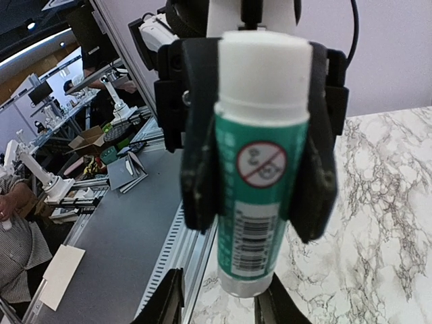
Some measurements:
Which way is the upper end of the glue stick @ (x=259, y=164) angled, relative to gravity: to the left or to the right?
right

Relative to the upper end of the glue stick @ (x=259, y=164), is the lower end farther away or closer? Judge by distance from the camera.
farther away

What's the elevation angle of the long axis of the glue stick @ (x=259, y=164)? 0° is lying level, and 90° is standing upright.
67 degrees

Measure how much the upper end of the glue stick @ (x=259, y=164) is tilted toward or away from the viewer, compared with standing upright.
away by 7 degrees

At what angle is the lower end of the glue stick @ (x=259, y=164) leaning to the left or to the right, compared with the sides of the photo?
left by 6 degrees

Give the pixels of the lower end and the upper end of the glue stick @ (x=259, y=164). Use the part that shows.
(x=240, y=297) and (x=267, y=31)

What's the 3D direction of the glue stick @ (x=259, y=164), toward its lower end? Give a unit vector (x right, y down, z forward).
(0.00, 0.88, 0.47)

